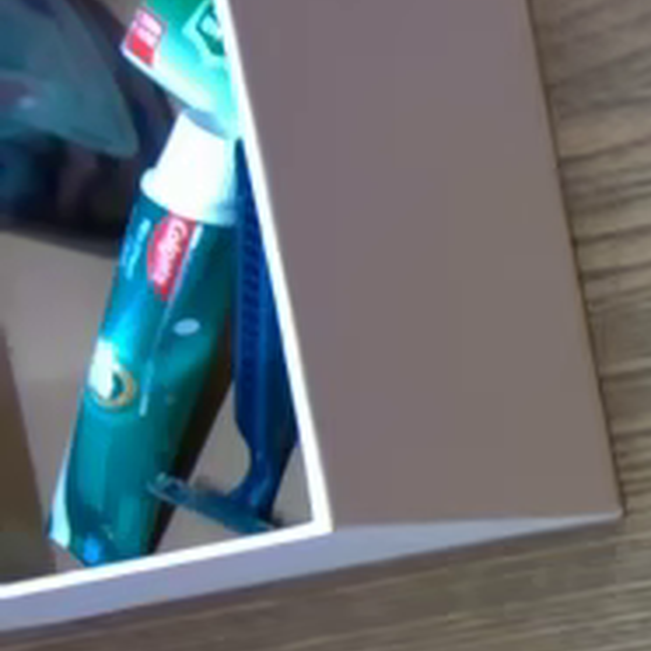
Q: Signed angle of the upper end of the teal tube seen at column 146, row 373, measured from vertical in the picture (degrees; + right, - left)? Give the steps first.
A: Ends: upper column 200, row 183; lower column 91, row 565
Result: 16
